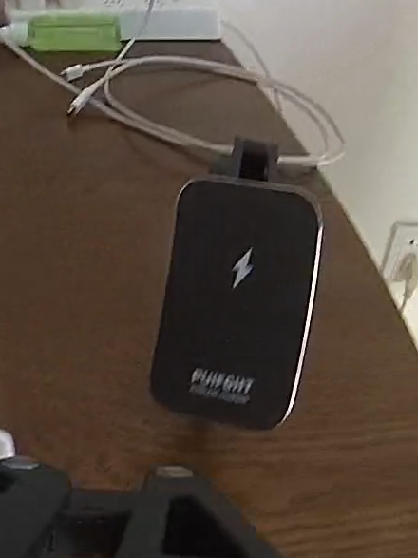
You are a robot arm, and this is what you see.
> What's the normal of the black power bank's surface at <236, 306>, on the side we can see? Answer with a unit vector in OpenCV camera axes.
(-0.08, 0.00, -1.00)
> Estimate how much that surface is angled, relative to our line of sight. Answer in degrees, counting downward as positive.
2
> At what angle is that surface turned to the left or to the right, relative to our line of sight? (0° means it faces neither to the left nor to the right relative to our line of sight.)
3° left
